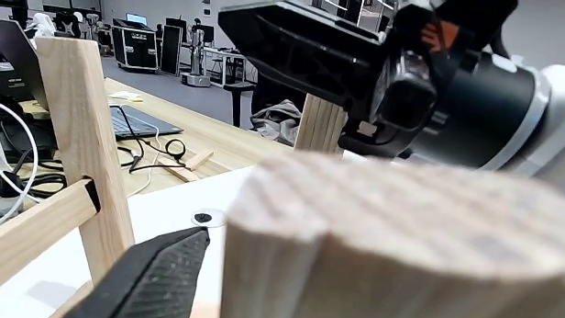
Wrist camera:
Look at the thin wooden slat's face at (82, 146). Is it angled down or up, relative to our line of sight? down
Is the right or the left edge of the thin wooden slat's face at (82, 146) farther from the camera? the left edge
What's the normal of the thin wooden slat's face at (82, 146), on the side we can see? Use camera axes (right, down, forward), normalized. (-0.20, 0.20, -0.96)
